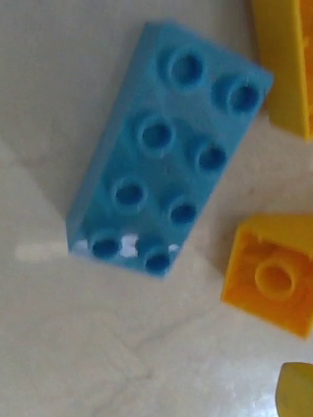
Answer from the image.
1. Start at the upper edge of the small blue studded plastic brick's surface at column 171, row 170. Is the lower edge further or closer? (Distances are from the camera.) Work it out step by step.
Normal (right, down, forward): (0.21, 0.38, -0.90)
Result: Further.
